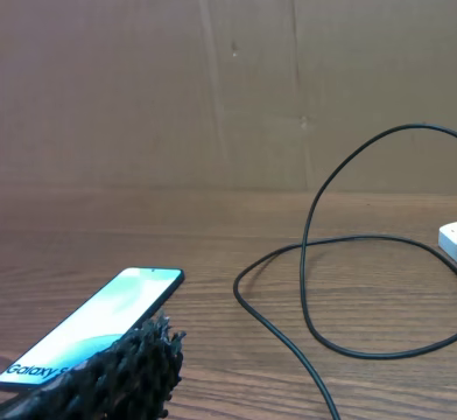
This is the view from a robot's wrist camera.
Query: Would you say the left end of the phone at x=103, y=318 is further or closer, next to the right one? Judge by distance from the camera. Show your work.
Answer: Ends: left x=8, y=392; right x=173, y=261
Axis, right to left (right, down, forward): [-0.53, 0.44, -0.72]
Result: closer
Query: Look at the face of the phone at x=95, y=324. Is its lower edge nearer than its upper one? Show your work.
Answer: Normal (right, down, forward): [-0.19, -0.89, -0.41]
Result: yes
